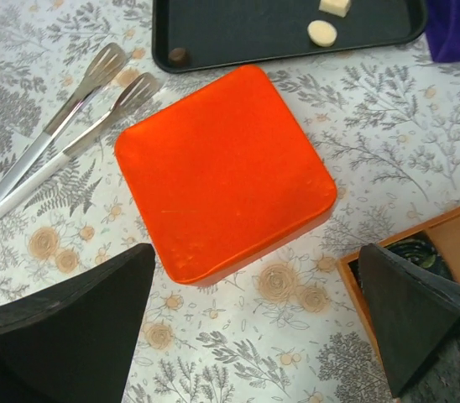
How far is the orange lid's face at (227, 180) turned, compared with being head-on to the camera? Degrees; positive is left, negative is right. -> 13
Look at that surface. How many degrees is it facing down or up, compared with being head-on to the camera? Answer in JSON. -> {"direction": "up", "degrees": 18}
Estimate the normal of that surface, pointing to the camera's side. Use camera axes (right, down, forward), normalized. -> x=-0.21, y=-0.25, z=-0.95
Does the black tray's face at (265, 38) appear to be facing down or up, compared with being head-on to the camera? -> Up
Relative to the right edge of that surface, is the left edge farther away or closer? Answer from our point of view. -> Farther away
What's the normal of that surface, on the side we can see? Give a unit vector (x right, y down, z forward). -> x=-0.21, y=-0.27, z=-0.94
